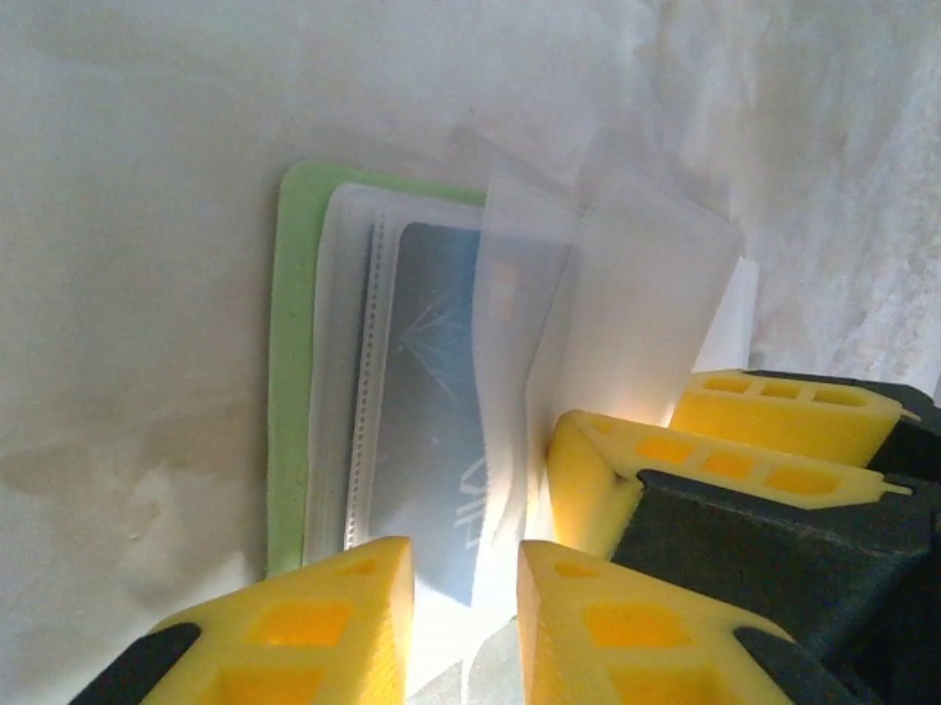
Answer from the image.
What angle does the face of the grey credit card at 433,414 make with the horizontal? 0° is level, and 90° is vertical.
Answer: 4°
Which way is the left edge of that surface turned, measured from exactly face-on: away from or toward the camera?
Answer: Toward
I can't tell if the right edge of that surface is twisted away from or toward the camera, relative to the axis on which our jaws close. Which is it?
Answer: Away
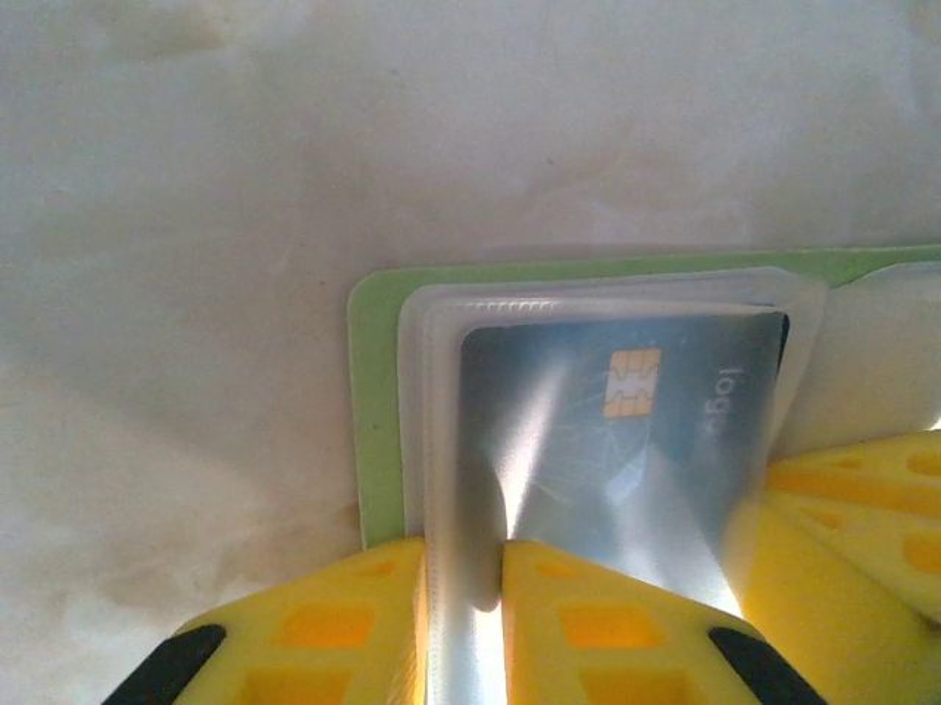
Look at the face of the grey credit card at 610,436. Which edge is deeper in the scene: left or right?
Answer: Right
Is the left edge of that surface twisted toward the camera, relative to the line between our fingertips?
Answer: Yes
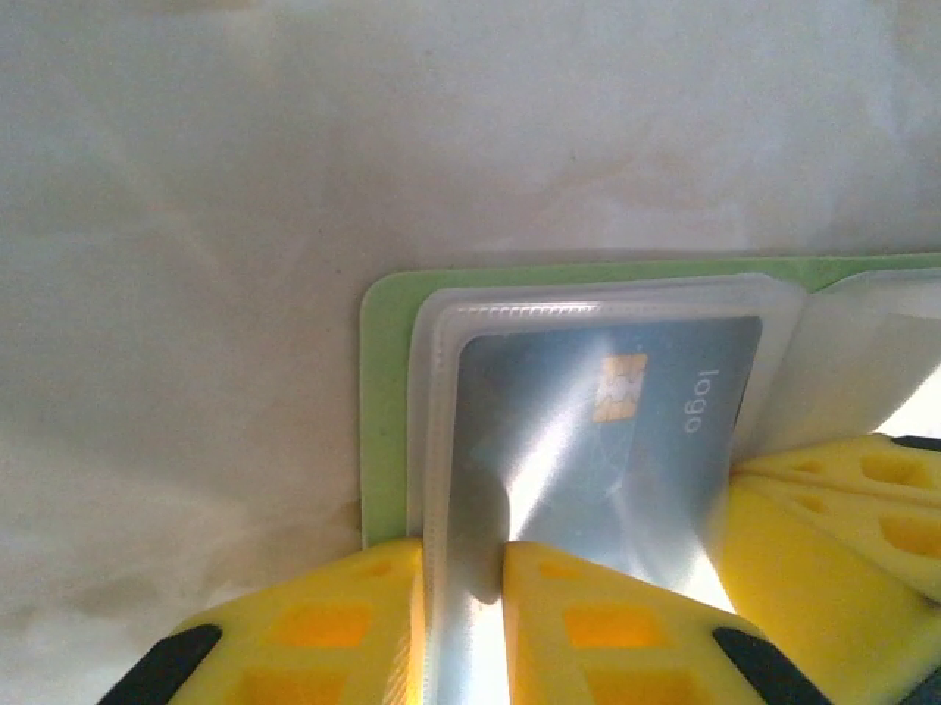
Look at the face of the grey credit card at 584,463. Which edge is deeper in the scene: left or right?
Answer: Right
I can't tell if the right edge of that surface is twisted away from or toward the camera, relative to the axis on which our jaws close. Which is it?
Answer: Away
